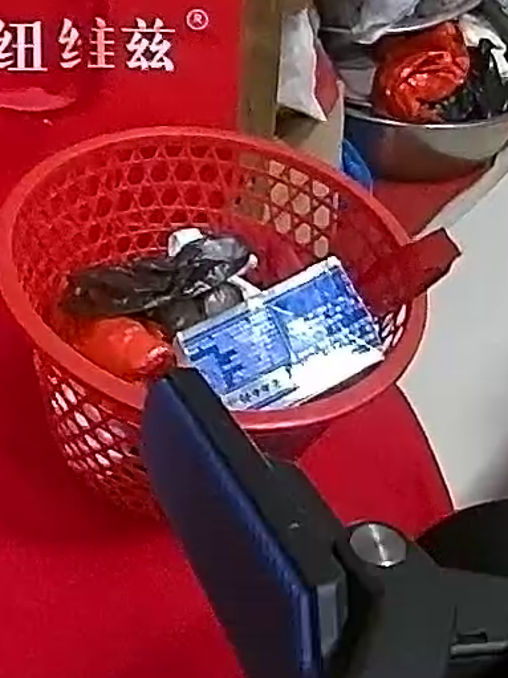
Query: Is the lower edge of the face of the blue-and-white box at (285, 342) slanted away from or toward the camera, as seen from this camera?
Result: Toward.
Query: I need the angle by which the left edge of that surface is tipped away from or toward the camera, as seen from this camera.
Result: Toward by 15°.
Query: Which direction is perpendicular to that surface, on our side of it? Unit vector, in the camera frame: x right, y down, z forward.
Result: x=0.22, y=-0.23, z=-0.95
